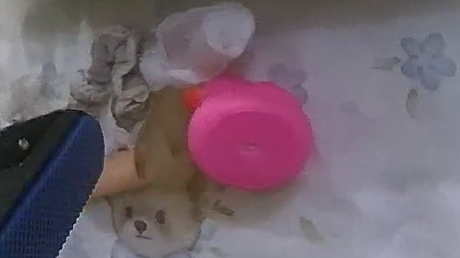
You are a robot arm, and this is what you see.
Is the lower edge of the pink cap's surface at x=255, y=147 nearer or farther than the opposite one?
farther
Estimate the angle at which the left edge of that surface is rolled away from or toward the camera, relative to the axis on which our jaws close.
10 deg toward
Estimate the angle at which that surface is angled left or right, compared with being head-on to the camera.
6 deg right
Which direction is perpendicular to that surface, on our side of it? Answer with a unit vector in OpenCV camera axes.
x=0.04, y=0.50, z=-0.86
